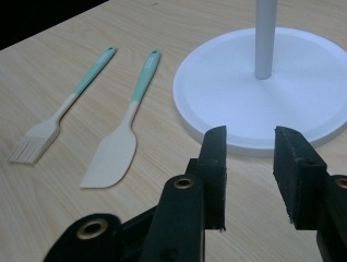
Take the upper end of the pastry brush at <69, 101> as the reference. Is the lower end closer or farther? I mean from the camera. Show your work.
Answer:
Ends: lower <18, 165>; upper <114, 47>
Axis, upper to lower (right, down, forward): x=-0.29, y=0.77, z=-0.56
Result: closer
